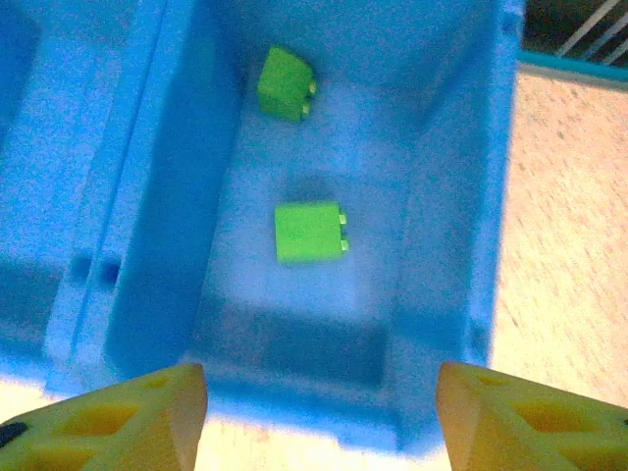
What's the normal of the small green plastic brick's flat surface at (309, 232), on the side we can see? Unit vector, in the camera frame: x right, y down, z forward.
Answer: (0.02, -0.13, -0.99)
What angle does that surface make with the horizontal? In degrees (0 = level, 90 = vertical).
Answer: 1°.
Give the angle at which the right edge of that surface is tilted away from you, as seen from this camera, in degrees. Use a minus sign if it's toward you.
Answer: 1
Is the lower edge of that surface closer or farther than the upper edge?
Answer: Closer.
